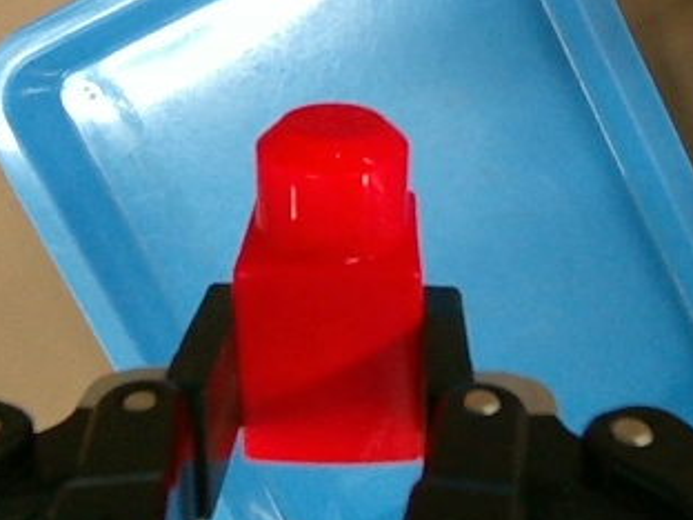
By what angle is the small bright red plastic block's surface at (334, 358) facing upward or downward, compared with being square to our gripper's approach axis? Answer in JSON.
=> {"direction": "down", "degrees": 7}
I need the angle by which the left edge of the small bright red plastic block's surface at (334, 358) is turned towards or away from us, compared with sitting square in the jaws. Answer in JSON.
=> {"direction": "away", "degrees": 1}
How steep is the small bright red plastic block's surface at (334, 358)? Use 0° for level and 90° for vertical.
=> 3 degrees
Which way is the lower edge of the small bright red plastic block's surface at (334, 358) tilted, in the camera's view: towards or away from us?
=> away
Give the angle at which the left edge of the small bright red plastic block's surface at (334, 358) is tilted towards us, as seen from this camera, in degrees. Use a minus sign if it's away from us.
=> -5
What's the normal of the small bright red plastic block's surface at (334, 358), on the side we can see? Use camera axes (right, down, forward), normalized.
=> [-0.07, 0.44, -0.90]
